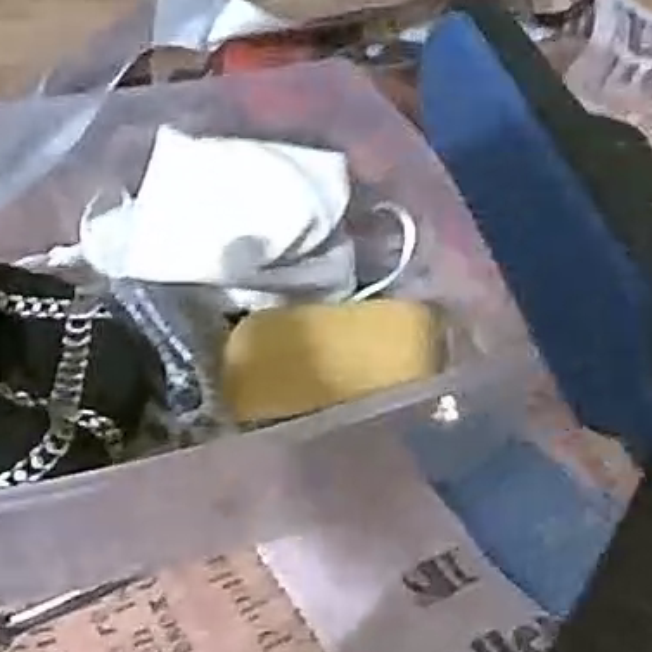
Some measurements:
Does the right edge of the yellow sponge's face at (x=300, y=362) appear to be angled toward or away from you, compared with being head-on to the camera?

toward me

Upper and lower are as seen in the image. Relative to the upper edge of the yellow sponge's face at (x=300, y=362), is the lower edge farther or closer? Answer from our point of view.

closer

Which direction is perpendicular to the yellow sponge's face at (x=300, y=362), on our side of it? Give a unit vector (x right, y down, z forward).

(-0.24, -0.22, -0.95)

